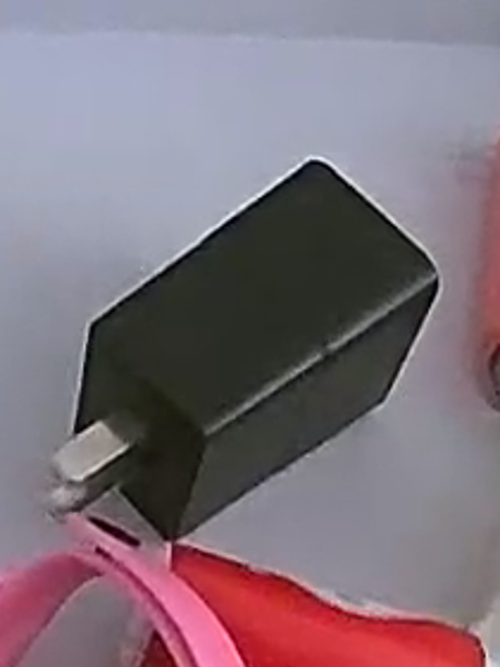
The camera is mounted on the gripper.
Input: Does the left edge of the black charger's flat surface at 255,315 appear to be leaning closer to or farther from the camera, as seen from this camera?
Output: closer
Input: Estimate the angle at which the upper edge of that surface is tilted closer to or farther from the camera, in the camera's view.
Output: farther by 33°
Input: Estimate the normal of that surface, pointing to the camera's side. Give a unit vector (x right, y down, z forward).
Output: (0.16, -0.53, -0.83)
